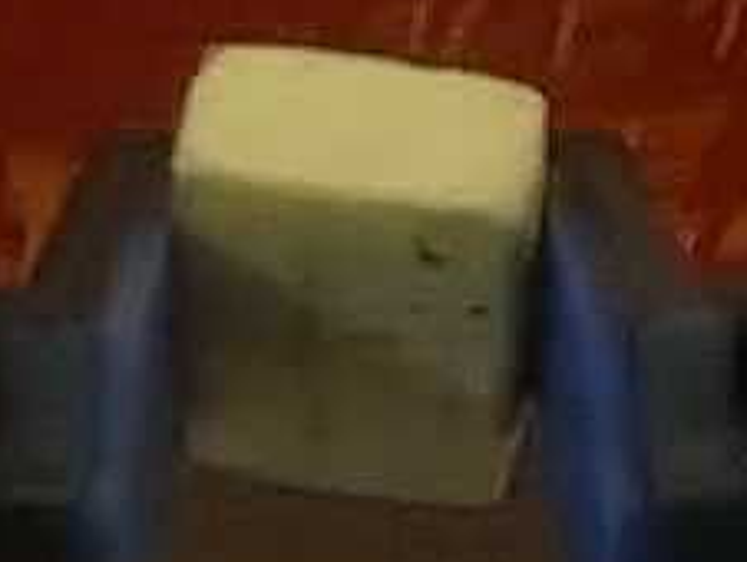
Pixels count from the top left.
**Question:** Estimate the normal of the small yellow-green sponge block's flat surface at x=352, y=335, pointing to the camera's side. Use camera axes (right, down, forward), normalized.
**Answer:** x=-0.13, y=0.58, z=-0.80

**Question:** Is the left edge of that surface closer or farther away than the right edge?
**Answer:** Farther away.

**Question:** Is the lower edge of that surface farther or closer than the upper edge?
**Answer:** Farther.

